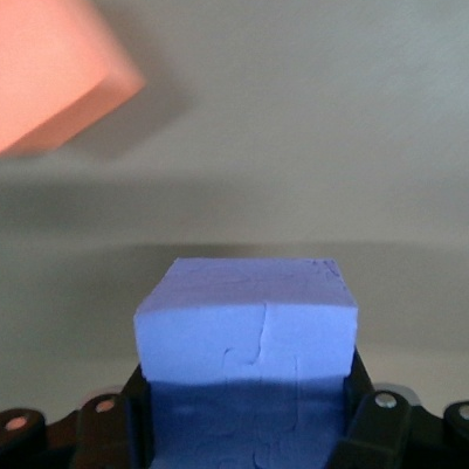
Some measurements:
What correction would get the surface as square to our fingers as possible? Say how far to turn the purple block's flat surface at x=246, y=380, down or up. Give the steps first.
Normal (right, down, forward): x=-0.06, y=0.26, z=-0.96
Fingers: x=0.10, y=-0.21, z=0.97
Result: Turn it 3 deg up
